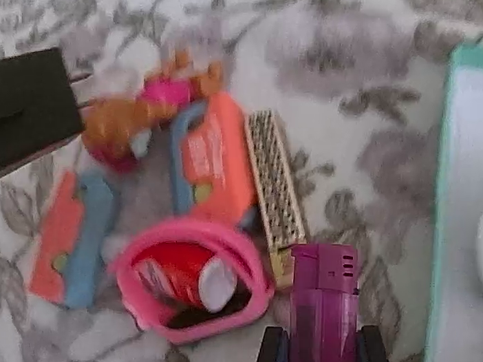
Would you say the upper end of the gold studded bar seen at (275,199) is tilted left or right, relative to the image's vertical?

left

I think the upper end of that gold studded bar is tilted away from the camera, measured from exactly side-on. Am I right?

yes

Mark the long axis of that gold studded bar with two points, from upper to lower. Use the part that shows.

(262,110) and (289,289)

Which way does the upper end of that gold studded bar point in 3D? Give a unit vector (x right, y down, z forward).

x=-0.10, y=-0.87, z=0.48

